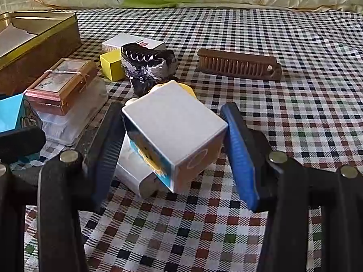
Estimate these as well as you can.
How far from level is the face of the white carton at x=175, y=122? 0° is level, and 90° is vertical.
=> 14 deg
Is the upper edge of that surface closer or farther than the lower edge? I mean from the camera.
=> farther
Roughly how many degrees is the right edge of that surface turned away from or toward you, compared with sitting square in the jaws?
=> away from me by 1 deg
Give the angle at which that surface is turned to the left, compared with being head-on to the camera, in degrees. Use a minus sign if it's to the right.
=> -2
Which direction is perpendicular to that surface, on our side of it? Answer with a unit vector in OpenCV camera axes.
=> x=0.04, y=-0.52, z=-0.85
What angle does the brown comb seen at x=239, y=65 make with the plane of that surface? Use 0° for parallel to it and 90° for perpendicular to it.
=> 6 deg
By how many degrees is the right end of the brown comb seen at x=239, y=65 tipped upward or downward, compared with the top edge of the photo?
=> downward by 7 deg
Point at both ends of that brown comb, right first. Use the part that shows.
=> x=281, y=70 and x=196, y=60
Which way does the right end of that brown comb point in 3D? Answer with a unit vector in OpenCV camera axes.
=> x=0.96, y=0.21, z=-0.21
